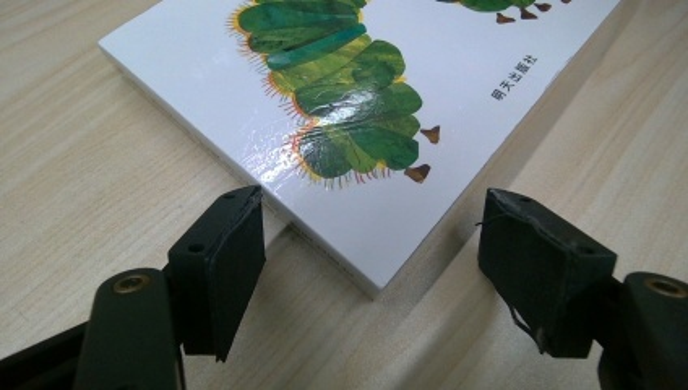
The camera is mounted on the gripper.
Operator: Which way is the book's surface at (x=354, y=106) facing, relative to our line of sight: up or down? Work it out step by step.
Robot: Normal (right, down, forward): [0.01, -0.41, -0.91]
Result: Up
